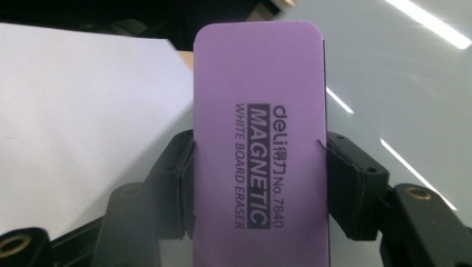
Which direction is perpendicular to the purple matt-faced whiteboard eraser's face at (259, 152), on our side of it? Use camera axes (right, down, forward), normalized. (-0.07, 0.01, -1.00)
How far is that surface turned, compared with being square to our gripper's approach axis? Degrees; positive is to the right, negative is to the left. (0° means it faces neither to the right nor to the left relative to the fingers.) -5
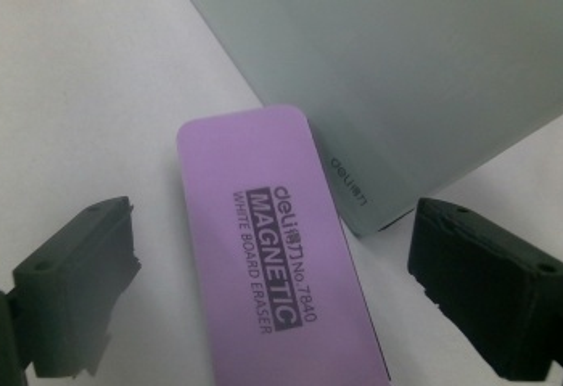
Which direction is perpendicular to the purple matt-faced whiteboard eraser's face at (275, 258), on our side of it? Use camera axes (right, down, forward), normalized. (0.12, -0.36, -0.93)
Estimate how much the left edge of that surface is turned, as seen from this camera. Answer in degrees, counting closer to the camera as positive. 6
